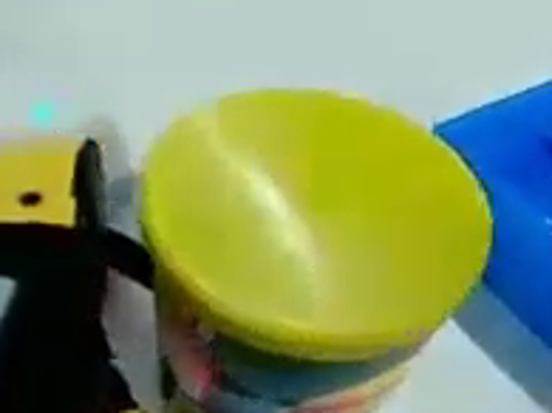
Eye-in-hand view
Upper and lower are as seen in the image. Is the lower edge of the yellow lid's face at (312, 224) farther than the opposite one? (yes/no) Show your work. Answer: Normal (right, down, forward): (0.15, -0.63, -0.76)
Result: No.
